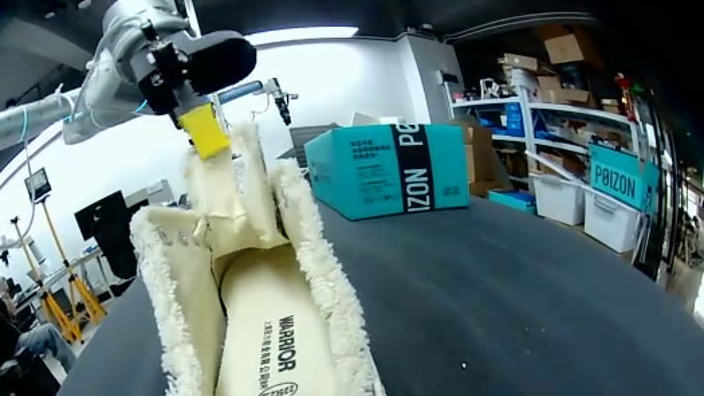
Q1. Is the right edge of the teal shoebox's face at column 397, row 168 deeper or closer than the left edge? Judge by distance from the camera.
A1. Deeper.

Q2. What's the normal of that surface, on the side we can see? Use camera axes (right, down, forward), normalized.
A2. [0.27, 0.13, -0.95]

